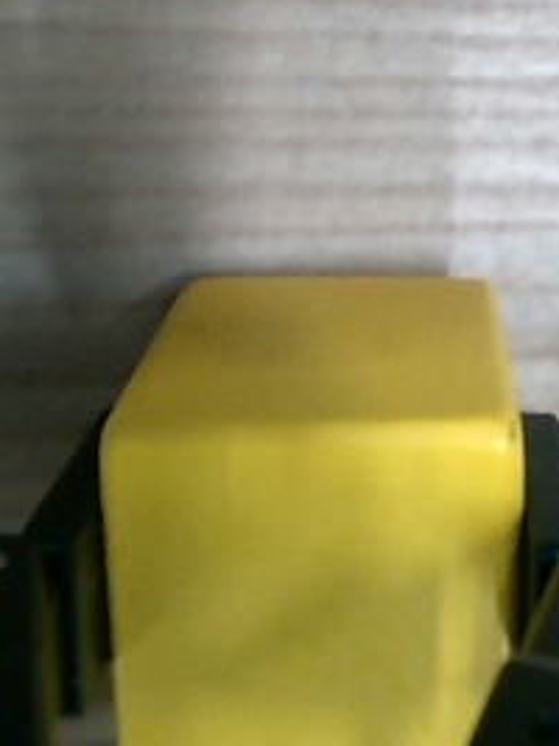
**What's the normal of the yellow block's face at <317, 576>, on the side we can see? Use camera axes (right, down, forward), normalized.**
x=-0.08, y=0.38, z=-0.92

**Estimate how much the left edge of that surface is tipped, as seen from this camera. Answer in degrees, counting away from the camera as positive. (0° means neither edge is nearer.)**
3

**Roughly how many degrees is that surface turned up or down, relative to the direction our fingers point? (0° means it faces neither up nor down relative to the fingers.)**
down by 1 degree

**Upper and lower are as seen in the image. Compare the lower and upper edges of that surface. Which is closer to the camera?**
the upper edge

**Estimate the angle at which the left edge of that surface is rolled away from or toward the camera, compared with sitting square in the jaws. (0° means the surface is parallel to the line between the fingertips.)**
toward the camera by 1 degree

